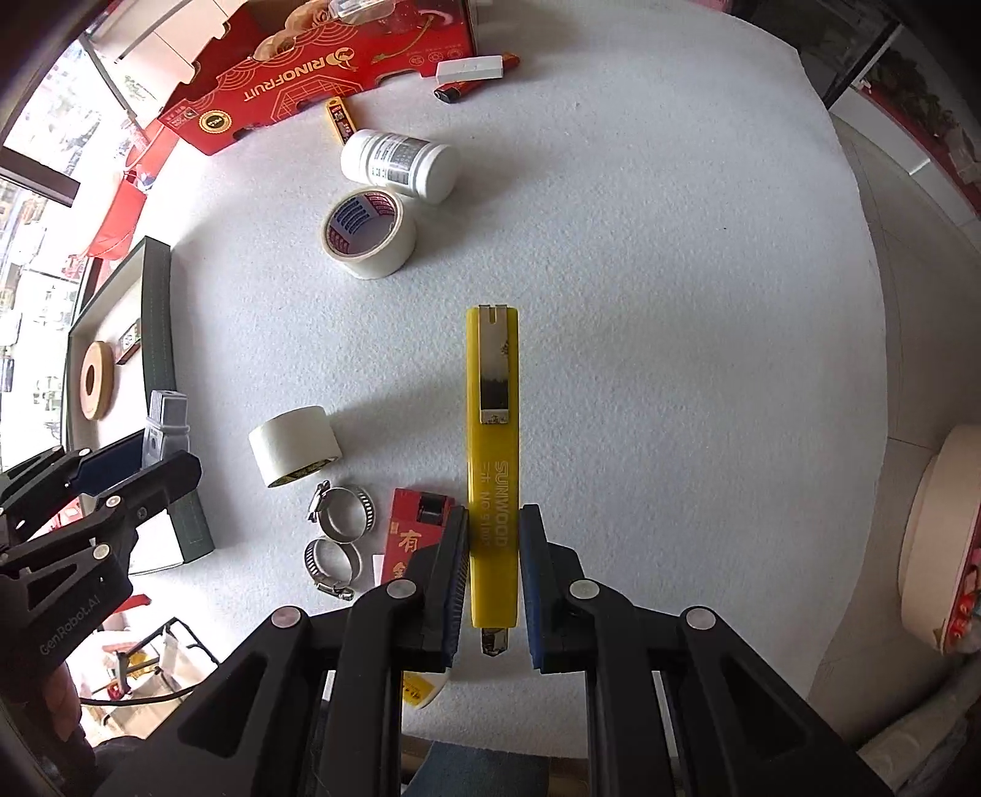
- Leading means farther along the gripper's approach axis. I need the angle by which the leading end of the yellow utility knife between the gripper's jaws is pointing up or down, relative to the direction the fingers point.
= up by 75°
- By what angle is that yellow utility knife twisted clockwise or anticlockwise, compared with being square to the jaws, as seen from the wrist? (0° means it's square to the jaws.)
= anticlockwise by 1°
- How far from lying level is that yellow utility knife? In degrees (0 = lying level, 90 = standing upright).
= 0°
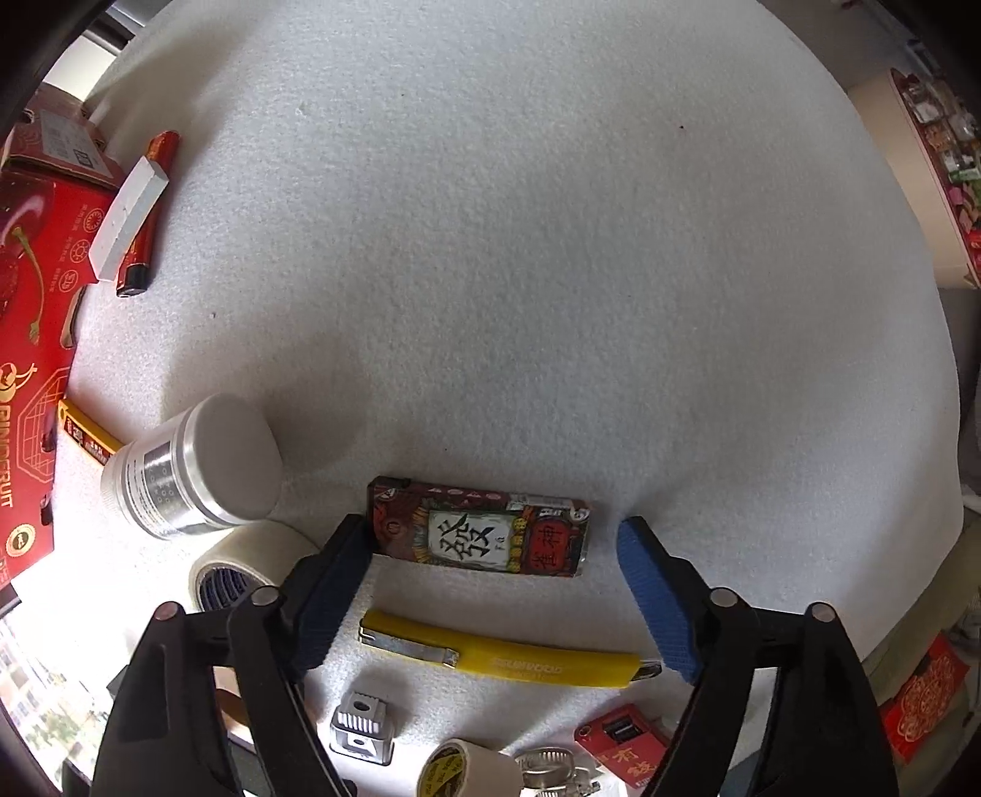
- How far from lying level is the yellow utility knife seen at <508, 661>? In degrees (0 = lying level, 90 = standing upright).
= 0°
